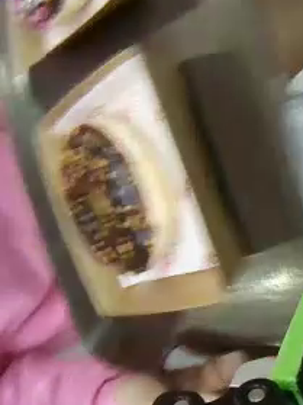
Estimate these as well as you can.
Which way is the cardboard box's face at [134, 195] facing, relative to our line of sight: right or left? left
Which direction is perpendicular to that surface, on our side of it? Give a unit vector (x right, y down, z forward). x=-0.69, y=0.33, z=-0.64
